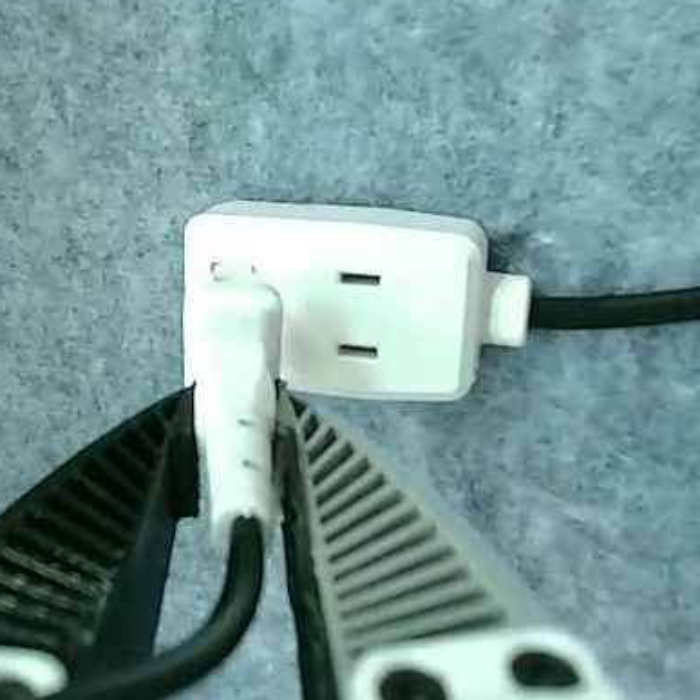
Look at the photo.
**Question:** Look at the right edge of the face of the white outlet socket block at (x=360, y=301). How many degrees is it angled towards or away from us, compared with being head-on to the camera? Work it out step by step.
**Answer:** Normal (right, down, forward): (-0.12, 0.29, -0.95)
Result: 6 degrees towards us

